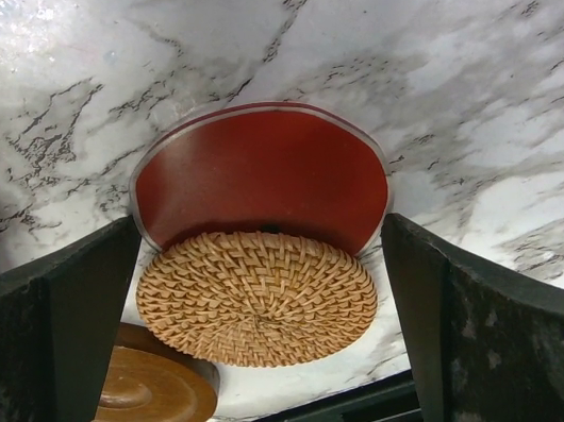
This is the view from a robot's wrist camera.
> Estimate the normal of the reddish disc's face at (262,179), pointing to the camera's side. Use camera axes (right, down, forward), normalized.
(0.02, 0.66, -0.75)
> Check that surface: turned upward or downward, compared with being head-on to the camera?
Down
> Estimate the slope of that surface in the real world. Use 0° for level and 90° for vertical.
2 deg
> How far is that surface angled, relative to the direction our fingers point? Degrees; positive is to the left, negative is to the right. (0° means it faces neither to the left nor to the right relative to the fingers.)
0
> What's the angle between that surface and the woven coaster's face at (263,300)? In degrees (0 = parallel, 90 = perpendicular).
5 deg
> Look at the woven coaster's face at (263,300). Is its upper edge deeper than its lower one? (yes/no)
No
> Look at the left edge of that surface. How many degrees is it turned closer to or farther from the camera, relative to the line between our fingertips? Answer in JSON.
{"direction": "closer", "degrees": 1}
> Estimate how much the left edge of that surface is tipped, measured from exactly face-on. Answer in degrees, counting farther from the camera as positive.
-1
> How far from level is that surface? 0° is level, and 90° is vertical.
3 deg
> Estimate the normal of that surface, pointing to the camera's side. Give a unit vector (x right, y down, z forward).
(0.03, 0.72, -0.69)
